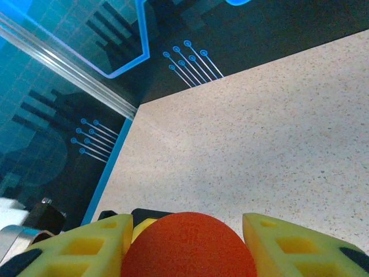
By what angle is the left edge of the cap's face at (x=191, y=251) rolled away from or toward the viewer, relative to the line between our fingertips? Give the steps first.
Normal (right, down, forward): [-0.07, -0.82, -0.57]
Line between the fingertips: [1.00, -0.01, -0.01]
Result: away by 3 degrees
